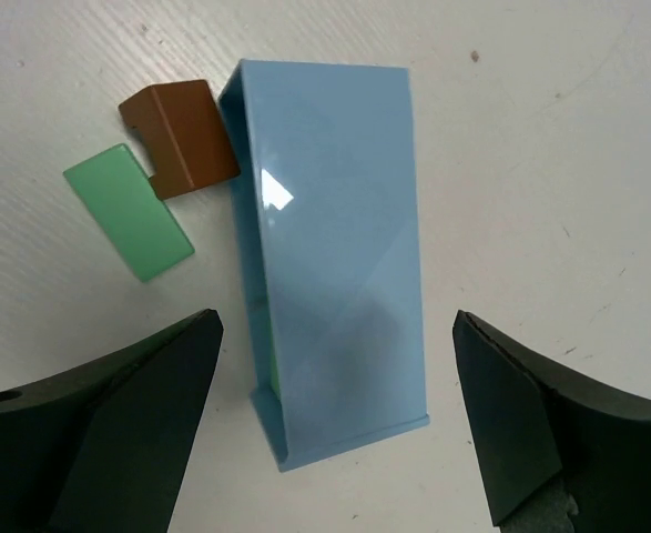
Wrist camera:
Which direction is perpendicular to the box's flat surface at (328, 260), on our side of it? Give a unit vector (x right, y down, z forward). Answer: x=0.33, y=0.16, z=-0.93
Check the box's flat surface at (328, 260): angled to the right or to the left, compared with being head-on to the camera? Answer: Right
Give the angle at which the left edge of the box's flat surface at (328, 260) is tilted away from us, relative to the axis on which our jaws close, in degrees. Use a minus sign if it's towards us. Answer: -23
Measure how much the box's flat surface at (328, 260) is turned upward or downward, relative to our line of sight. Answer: 9 degrees down
